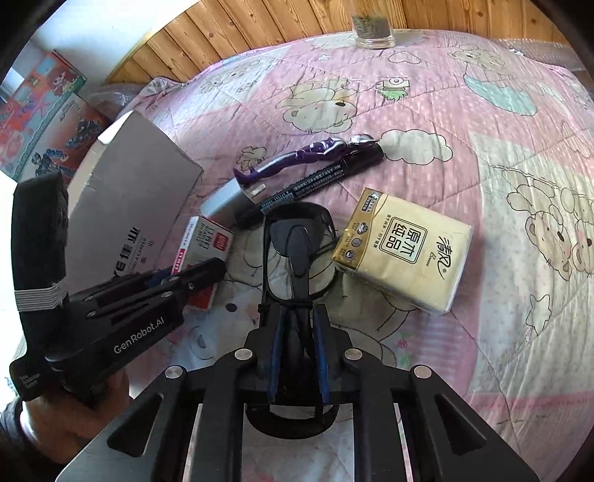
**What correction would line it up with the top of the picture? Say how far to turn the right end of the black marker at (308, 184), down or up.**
Turn it 26 degrees down

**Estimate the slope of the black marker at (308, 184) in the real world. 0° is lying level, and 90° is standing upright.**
1 degree

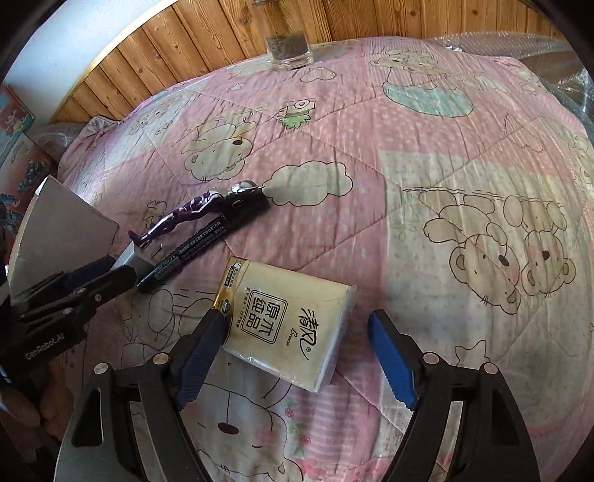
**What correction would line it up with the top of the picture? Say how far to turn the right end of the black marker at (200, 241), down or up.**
Turn it 38 degrees down

